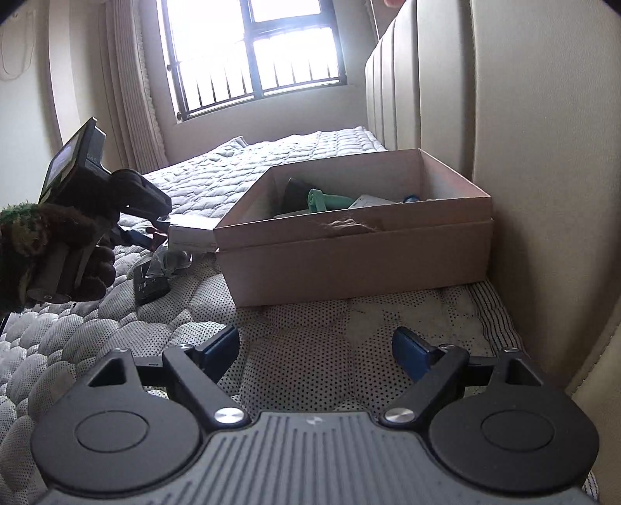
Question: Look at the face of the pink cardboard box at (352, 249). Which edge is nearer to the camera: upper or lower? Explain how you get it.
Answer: Normal (right, down, forward): x=-0.09, y=0.47, z=-0.88
Result: The upper edge.

